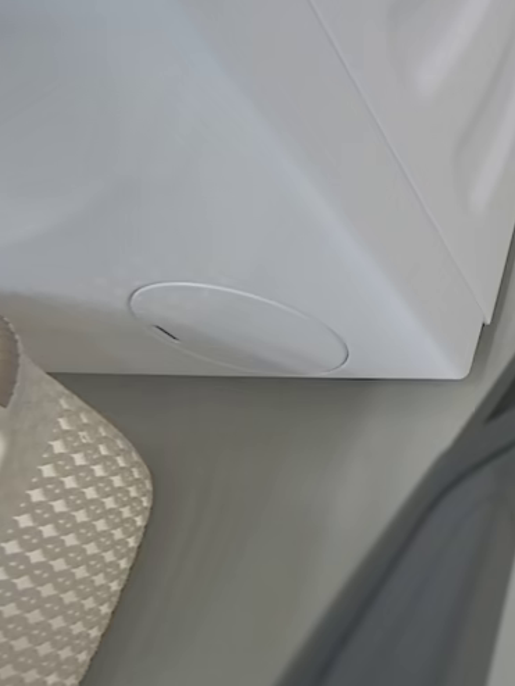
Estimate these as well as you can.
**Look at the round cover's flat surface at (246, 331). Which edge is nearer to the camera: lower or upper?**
Upper.

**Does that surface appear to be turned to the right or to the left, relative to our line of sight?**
Left.

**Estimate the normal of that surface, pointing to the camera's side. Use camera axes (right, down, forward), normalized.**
(-0.31, 0.88, -0.36)

